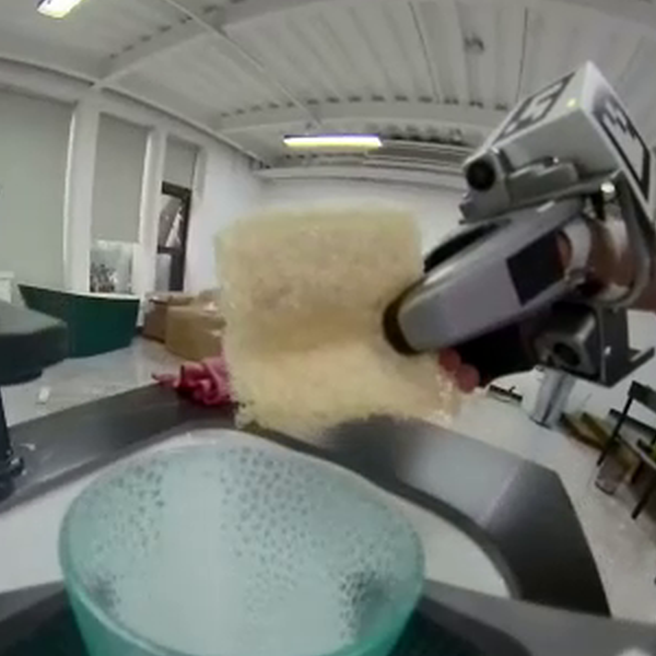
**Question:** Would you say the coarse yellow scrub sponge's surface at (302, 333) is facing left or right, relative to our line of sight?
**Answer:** Right.

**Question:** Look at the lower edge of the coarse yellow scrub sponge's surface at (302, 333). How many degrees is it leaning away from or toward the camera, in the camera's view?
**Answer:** 0°.

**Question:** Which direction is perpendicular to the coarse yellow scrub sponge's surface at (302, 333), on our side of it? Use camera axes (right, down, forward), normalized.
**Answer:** [0.40, -0.01, -0.92]

